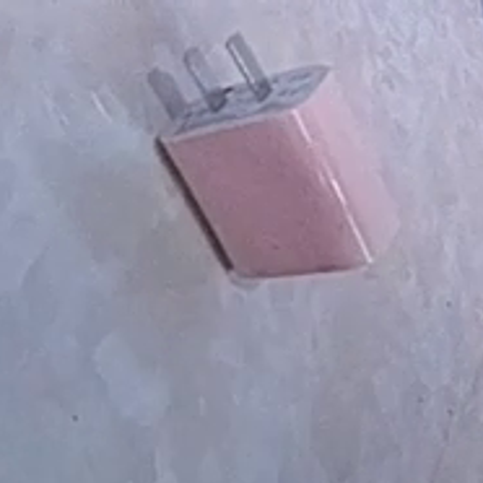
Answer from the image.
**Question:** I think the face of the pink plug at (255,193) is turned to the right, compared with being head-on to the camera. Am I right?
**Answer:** No

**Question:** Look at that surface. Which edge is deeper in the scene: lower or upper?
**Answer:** The lower edge

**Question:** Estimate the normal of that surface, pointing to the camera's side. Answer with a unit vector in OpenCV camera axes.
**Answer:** (-0.50, 0.51, -0.70)

